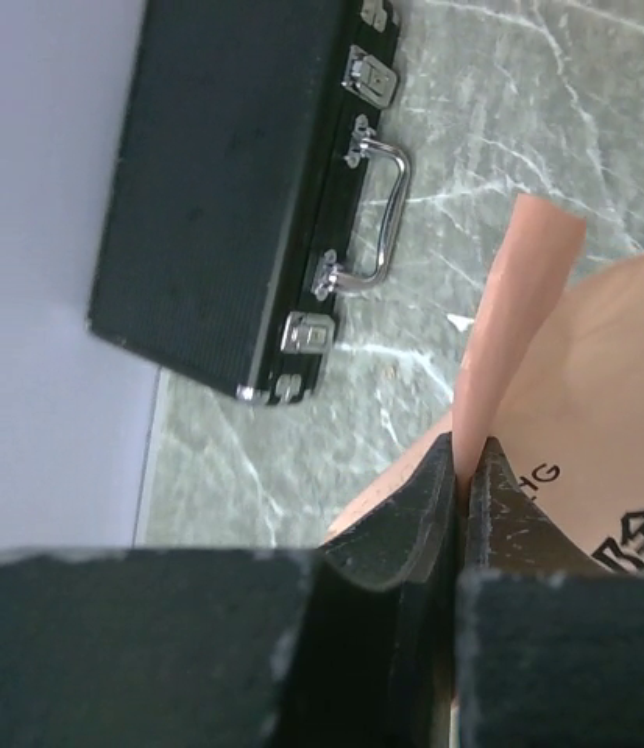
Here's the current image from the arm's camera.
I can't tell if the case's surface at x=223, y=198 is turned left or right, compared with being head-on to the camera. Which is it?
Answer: left
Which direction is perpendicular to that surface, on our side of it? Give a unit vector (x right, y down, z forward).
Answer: [-0.65, 0.00, -0.76]
